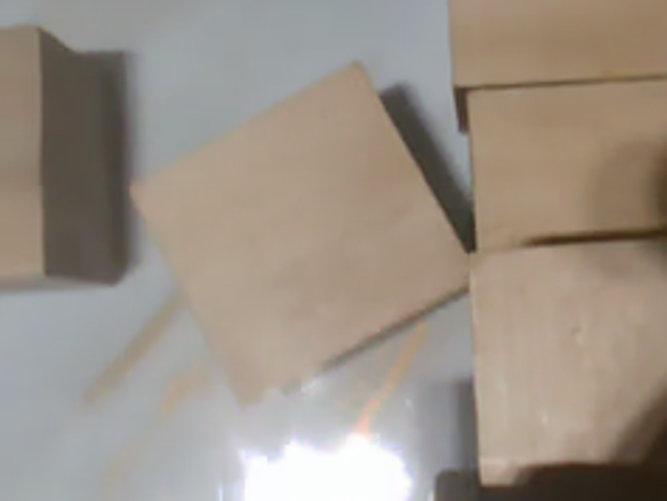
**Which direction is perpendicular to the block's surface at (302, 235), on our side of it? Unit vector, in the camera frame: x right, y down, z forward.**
x=-0.11, y=-0.09, z=-0.99

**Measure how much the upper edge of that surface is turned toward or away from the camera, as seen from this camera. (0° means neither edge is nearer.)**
6° away

